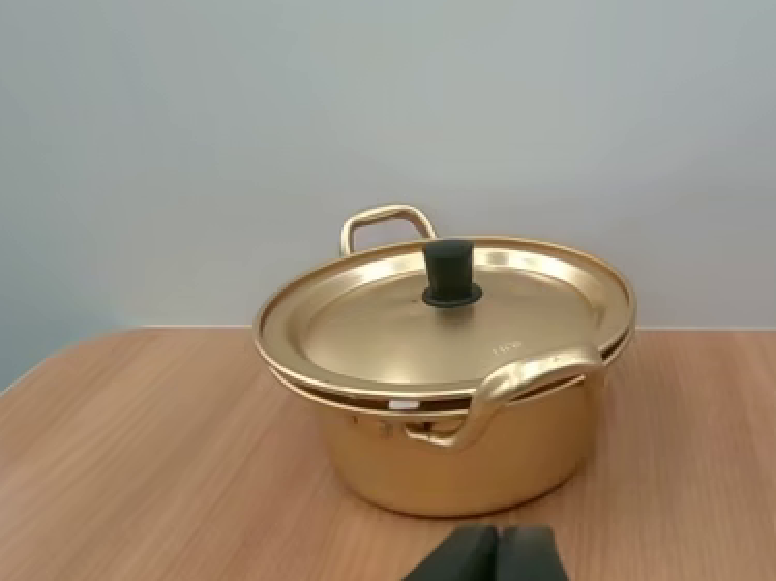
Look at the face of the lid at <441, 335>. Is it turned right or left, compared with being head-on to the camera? Left.
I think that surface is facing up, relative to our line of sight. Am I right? Yes.
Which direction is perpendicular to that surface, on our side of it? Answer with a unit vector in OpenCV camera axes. x=-0.11, y=-0.92, z=-0.37
